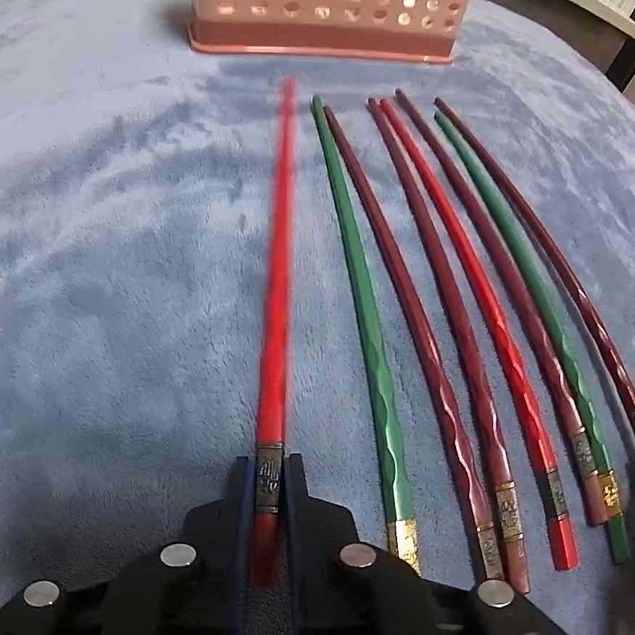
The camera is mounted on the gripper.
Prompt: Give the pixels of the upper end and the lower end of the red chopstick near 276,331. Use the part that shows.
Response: 288,78 and 262,585

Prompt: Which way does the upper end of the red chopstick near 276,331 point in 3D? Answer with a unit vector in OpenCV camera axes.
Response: [0.00, -0.86, 0.51]

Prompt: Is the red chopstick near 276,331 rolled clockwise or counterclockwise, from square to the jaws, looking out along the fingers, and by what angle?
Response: 4 degrees clockwise

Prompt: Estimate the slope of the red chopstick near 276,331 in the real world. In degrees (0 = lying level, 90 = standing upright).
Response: 0 degrees

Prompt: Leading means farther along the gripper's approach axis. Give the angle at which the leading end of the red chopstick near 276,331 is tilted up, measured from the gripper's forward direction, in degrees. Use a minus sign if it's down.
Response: 49

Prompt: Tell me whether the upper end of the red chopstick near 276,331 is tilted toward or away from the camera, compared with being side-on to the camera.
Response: away from the camera

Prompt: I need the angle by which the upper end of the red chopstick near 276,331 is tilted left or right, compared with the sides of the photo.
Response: 3 degrees right

